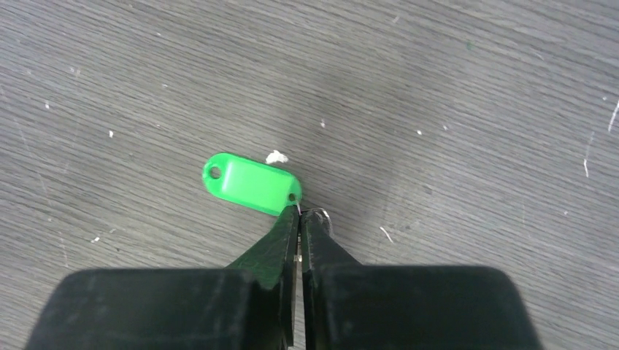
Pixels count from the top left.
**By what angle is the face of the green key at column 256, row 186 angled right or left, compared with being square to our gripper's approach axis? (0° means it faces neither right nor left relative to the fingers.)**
6 deg left

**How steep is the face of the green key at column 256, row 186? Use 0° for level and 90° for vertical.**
2 deg

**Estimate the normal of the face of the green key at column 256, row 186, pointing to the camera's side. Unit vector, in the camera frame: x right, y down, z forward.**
[-0.06, 0.09, -0.99]

